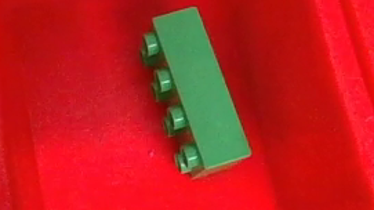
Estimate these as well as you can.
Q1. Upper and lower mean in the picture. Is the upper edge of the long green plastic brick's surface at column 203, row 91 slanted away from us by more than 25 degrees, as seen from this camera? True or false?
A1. false

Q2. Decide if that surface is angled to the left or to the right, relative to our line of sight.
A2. right

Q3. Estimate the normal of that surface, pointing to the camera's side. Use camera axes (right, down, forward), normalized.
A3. [0.14, -0.24, -0.96]

